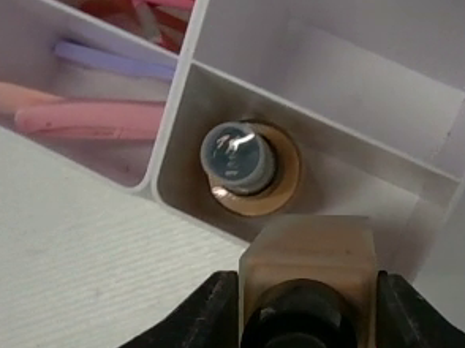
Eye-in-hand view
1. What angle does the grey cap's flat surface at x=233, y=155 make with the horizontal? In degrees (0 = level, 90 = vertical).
4°
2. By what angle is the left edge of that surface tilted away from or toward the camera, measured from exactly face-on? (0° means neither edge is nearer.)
9° away
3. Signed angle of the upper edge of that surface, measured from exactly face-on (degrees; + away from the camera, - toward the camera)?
6
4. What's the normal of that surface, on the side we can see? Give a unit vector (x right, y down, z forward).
(-0.15, -0.07, -0.99)
